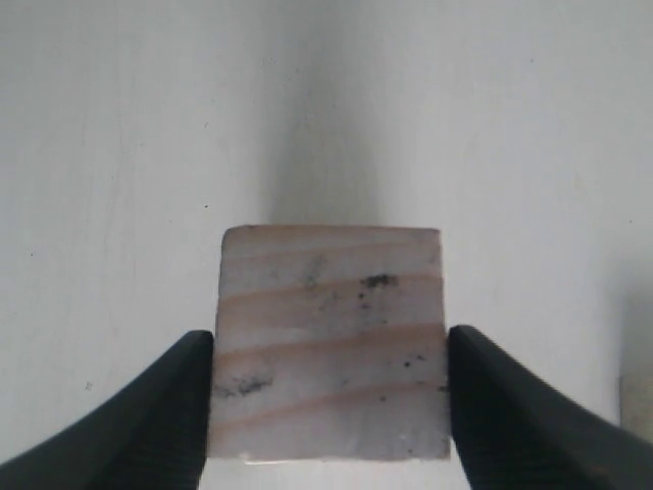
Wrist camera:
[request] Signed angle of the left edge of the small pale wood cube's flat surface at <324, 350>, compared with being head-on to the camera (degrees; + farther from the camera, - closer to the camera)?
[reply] -1
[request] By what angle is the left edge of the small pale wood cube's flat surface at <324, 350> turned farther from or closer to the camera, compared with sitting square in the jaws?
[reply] 1 degree farther
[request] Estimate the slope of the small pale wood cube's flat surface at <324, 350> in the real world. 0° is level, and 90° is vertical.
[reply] 1 degree
